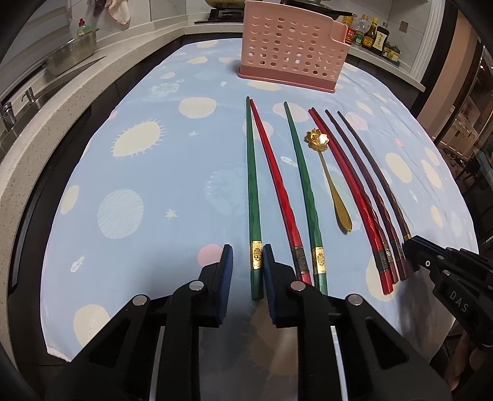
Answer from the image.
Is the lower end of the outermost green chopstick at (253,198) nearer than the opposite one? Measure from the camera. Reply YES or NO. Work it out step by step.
Ends: lower (258,300); upper (247,97)
Axis, upper to lower (right, down, forward): [0.03, 0.85, -0.52]
Result: YES
